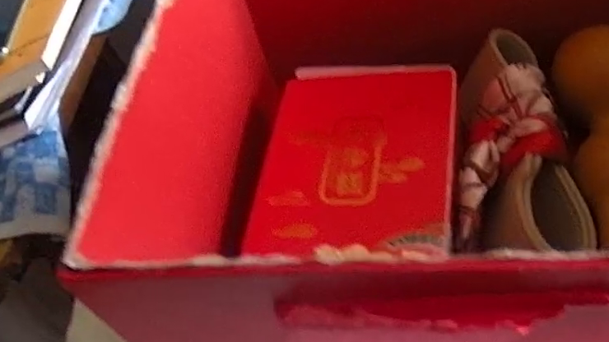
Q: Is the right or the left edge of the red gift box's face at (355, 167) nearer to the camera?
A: right
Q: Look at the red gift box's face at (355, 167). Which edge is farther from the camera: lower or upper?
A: upper
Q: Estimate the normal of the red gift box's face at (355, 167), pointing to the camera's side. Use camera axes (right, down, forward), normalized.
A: x=-0.25, y=-0.61, z=-0.75
